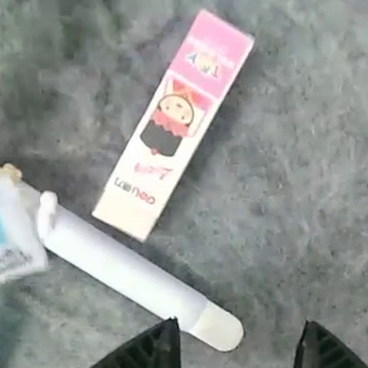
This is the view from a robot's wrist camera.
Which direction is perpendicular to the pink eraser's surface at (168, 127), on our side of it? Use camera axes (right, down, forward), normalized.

x=0.03, y=0.01, z=-1.00

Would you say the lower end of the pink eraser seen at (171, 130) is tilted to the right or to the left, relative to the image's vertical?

Left

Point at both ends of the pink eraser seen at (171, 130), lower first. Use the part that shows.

(116, 228) and (230, 23)

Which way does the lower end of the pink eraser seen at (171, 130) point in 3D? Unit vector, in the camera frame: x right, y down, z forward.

x=-0.50, y=0.87, z=-0.01

